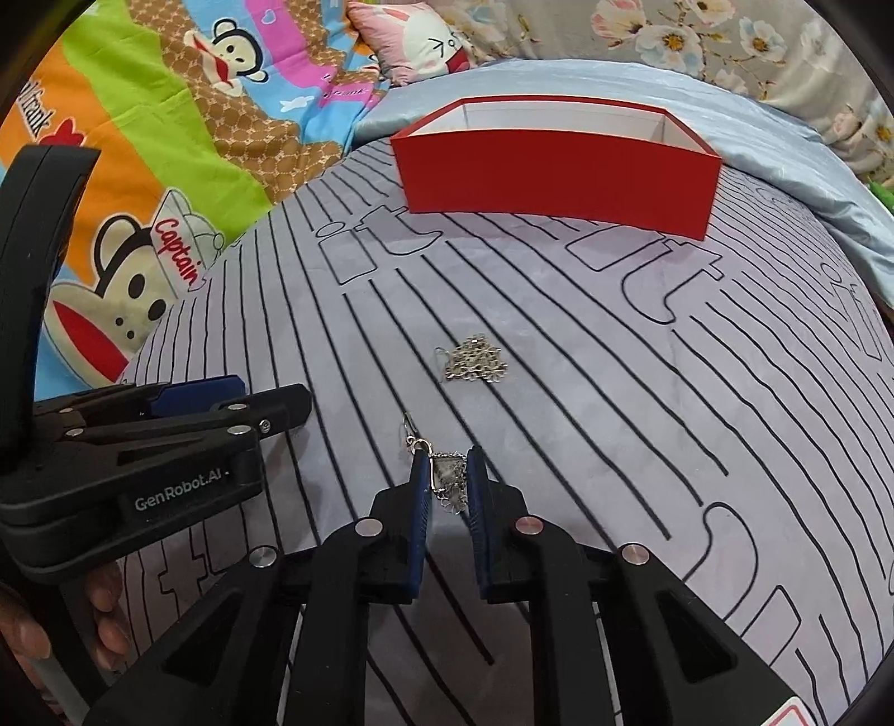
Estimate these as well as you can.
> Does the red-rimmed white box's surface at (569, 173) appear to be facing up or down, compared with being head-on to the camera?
down
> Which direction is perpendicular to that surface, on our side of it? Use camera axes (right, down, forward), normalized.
(-0.31, 0.79, -0.52)
